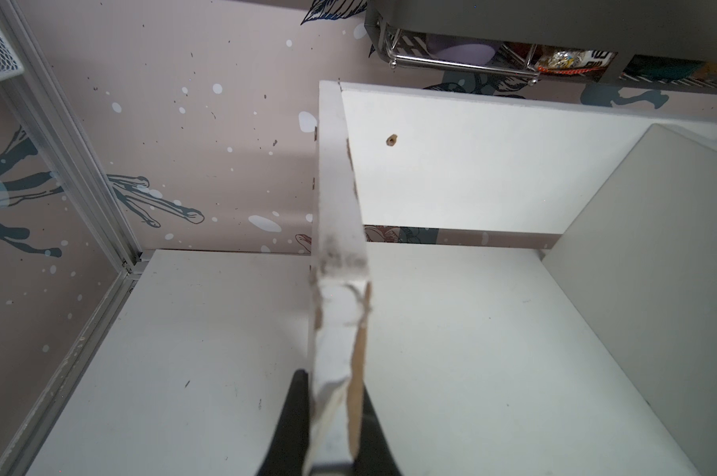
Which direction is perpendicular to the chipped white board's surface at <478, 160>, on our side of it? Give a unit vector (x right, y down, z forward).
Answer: (0.12, 0.67, -0.73)
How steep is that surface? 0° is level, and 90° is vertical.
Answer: 89°
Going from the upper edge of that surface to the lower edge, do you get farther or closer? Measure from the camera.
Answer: farther
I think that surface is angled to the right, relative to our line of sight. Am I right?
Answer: yep
